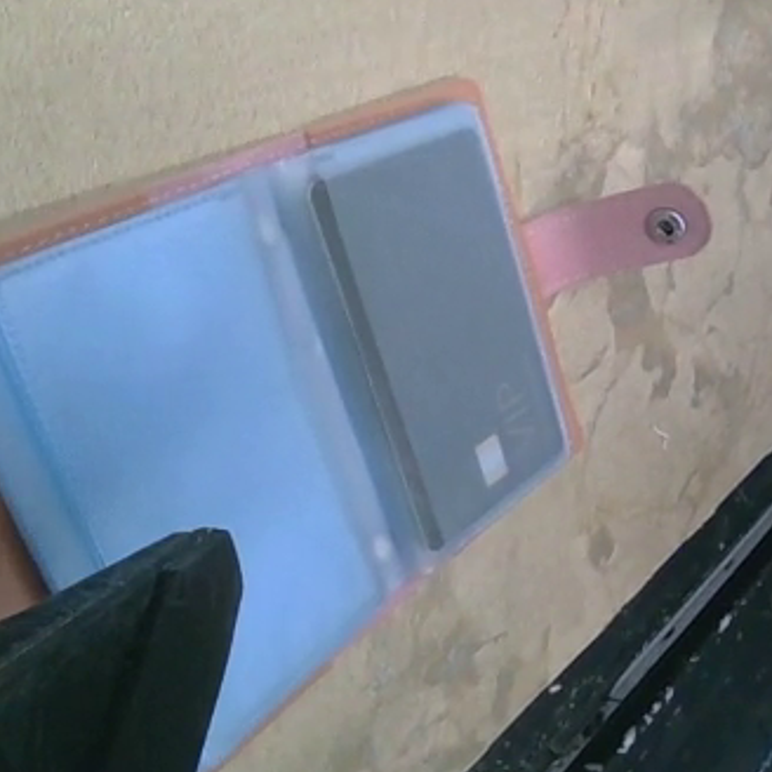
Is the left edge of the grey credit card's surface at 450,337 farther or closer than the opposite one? Closer
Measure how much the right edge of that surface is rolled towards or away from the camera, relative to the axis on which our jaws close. 52 deg away
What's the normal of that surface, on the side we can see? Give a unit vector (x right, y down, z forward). x=0.68, y=0.00, z=-0.73
